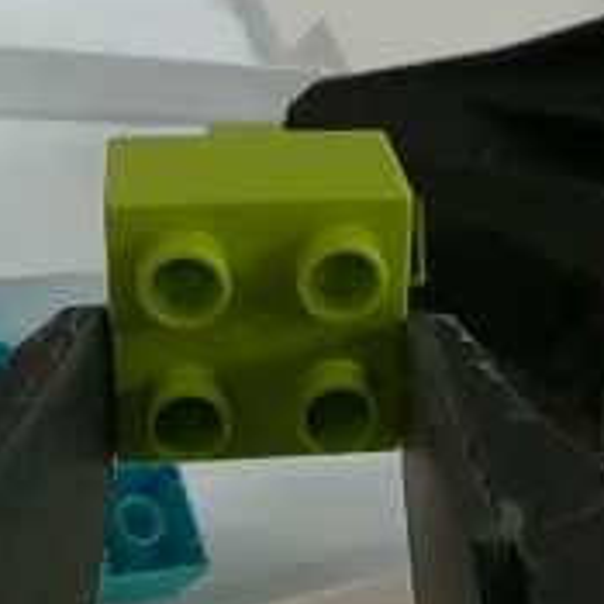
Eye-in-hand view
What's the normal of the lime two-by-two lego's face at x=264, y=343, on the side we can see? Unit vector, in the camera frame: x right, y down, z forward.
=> [0.07, 0.45, -0.89]
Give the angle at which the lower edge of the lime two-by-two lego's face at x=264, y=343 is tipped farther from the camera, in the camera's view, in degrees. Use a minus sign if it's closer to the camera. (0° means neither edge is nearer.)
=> 28
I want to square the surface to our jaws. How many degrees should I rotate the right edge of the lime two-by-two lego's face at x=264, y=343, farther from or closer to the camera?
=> Turn it closer to the camera by 5°
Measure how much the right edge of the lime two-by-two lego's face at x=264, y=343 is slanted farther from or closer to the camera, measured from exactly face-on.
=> Farther from the camera by 3°
